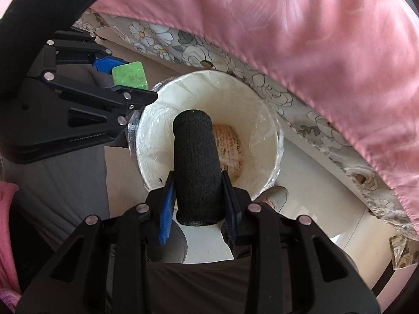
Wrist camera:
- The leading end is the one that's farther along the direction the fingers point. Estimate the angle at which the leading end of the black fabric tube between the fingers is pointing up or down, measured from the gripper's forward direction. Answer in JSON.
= {"direction": "up", "degrees": 43}
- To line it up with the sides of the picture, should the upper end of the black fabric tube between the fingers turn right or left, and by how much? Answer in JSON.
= {"turn": "right", "degrees": 6}
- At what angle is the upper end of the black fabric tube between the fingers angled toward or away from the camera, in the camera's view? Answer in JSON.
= {"direction": "away", "degrees": 24}
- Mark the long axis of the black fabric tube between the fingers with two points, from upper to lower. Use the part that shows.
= [191, 109] and [203, 225]
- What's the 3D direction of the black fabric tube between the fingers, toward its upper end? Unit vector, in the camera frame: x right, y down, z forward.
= [-0.12, -0.90, 0.41]
